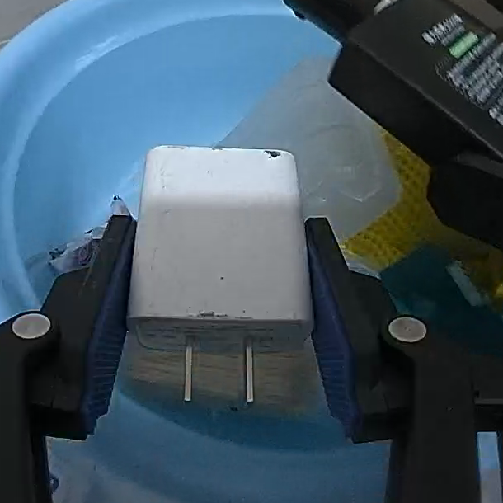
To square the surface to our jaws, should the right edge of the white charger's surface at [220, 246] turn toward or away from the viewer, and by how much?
turn it toward the viewer by 2 degrees
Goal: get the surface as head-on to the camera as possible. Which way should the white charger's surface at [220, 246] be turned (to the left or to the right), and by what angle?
turn it left by 4 degrees
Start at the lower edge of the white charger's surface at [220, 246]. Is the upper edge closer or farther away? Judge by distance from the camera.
farther away
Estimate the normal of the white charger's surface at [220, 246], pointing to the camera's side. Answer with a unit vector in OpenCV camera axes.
(0.11, -0.45, -0.89)
